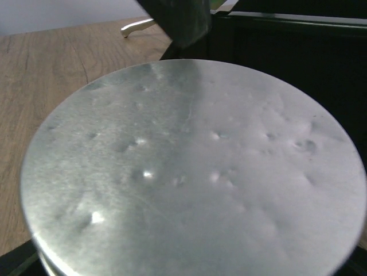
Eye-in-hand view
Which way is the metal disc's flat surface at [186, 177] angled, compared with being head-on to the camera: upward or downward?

Upward.

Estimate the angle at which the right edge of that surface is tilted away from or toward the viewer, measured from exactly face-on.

1 degree away from the viewer.

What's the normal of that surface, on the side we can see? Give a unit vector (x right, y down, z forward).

x=0.00, y=-0.71, z=-0.70

